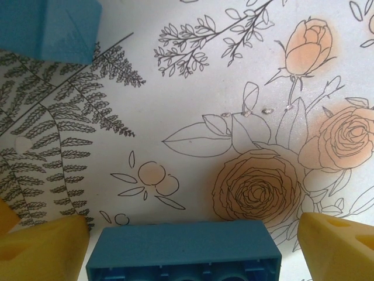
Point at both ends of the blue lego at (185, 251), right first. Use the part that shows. (280, 248) and (88, 253)
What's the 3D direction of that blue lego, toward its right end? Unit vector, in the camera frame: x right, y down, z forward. (1.00, 0.00, 0.03)
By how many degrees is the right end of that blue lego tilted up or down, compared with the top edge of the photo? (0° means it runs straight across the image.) 1 degree up
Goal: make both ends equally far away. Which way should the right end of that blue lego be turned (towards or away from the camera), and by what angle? turn it 1 degree towards the camera
